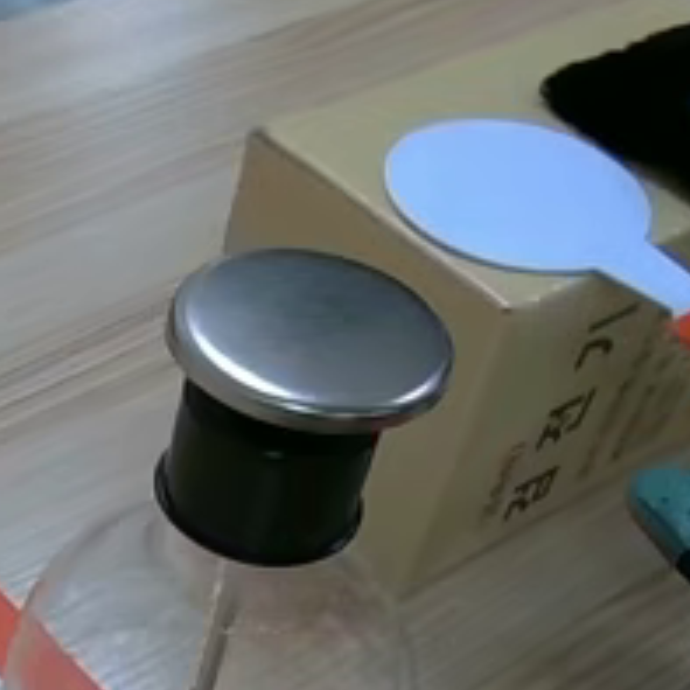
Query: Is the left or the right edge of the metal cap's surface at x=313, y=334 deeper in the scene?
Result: the right edge
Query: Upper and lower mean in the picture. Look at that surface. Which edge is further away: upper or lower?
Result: the upper edge
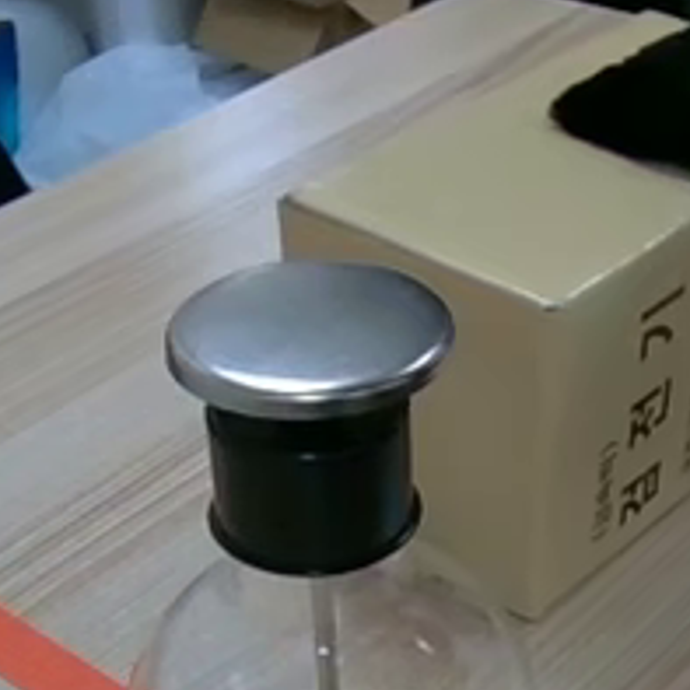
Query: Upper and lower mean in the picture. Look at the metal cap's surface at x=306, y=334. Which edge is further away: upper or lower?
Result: the upper edge
